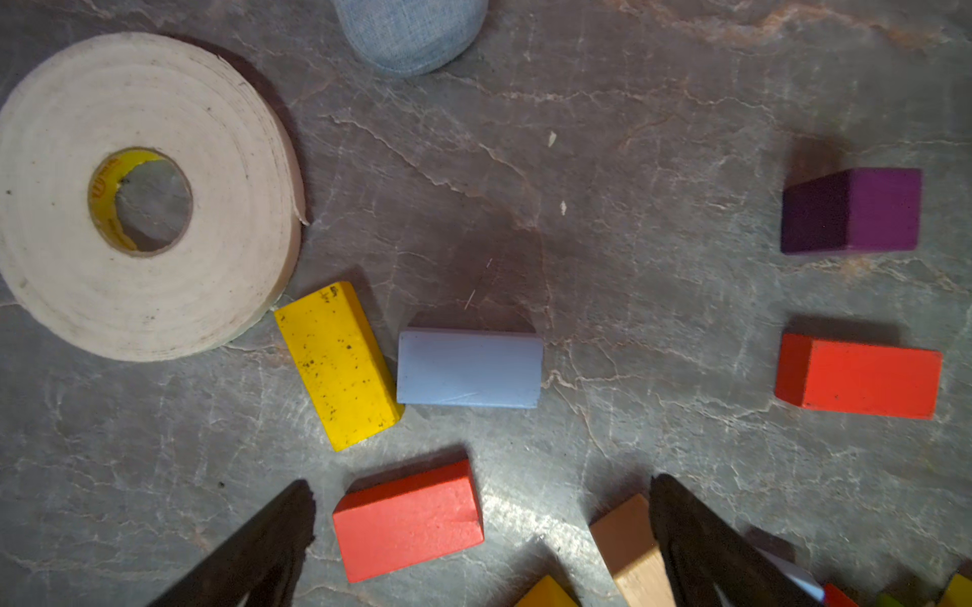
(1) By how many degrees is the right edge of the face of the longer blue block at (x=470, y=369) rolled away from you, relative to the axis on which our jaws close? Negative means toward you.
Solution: 2
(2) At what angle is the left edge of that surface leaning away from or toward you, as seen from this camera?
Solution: 0°
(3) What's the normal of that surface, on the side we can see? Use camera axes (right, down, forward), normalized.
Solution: (0.05, 0.04, -1.00)
